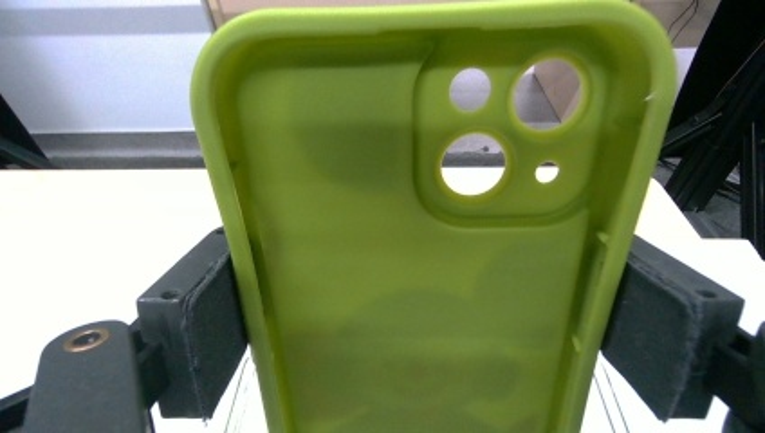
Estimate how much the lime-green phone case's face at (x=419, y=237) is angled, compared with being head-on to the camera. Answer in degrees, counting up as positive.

-26

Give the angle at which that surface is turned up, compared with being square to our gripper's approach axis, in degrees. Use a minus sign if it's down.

-5

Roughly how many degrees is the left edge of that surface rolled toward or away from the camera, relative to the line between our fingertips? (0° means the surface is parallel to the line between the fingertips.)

away from the camera by 1 deg

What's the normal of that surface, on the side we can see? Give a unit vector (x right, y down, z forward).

[-0.01, 0.39, -0.92]

